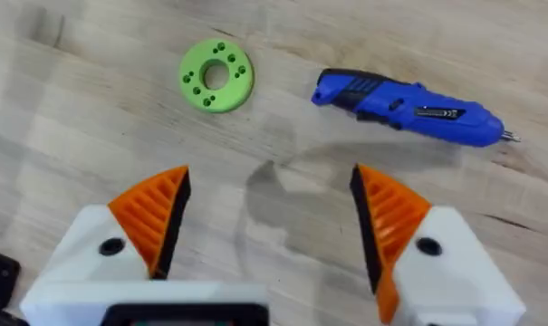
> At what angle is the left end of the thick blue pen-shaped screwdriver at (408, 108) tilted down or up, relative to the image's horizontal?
17 deg up
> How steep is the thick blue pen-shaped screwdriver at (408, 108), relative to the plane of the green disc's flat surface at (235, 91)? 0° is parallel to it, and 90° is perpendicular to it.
7 deg
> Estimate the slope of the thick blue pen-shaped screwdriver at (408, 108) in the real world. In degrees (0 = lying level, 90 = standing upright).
6 deg
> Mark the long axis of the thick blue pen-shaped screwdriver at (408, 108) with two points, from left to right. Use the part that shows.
(317, 81) and (519, 141)
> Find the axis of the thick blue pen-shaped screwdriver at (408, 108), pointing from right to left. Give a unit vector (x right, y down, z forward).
[-0.93, -0.33, 0.18]
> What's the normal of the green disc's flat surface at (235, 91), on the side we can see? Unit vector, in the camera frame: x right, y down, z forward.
[-0.07, 0.03, -1.00]
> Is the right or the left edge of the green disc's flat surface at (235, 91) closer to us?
Right
